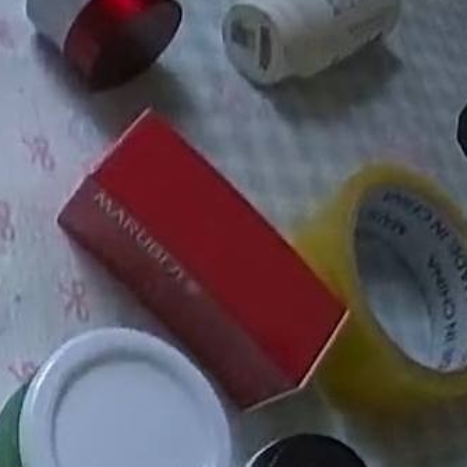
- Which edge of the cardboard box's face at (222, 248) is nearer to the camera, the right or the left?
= The left edge.
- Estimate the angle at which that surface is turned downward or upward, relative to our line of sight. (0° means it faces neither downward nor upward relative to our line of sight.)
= 23 deg upward.
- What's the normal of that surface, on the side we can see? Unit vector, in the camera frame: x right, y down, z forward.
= x=0.44, y=-0.37, z=-0.82
